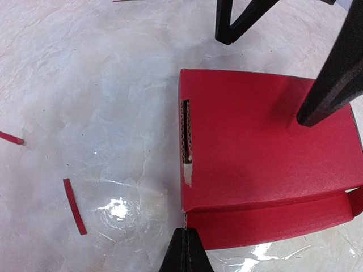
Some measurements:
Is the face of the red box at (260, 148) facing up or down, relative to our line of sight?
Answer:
up
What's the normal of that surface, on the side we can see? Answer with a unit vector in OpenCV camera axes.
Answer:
x=0.01, y=-0.36, z=-0.93
